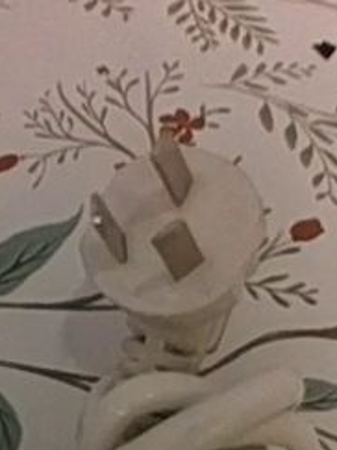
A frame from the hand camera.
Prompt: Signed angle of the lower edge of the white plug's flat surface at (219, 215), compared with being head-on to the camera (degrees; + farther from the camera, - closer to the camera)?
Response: -26

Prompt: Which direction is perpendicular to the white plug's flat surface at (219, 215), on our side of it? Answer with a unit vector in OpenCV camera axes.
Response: (-0.19, -0.42, -0.89)

